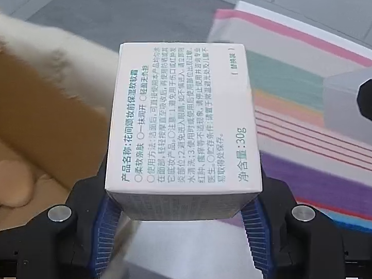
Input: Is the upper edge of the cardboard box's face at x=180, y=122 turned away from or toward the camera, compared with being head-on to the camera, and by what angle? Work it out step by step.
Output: Normal (right, down, forward): [0.03, -0.37, -0.93]
Result: 25° away
